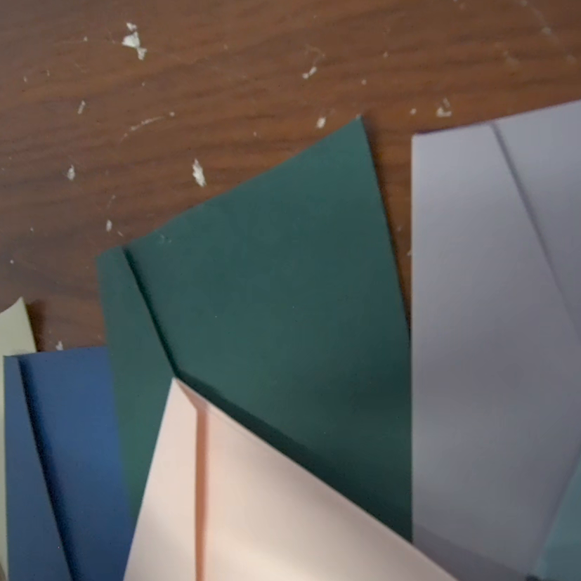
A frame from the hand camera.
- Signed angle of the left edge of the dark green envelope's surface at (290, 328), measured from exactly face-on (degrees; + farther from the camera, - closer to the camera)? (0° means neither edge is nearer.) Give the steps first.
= Normal (right, down, forward): (-0.52, -0.15, -0.84)
Result: 31
